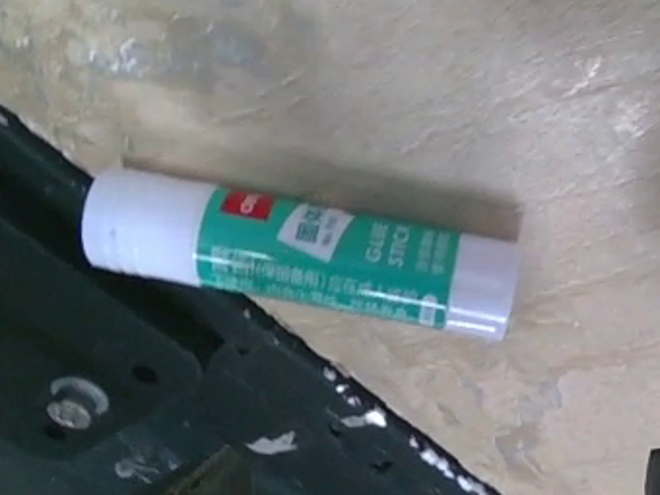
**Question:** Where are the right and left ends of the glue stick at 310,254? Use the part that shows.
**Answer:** 513,296 and 84,209

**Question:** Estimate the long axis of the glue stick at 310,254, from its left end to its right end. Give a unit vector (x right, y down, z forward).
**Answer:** (0.97, 0.19, -0.16)

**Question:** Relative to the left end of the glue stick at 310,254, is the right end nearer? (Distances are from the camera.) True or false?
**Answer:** true

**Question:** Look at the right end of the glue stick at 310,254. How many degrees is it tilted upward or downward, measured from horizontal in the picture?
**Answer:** 11 degrees downward

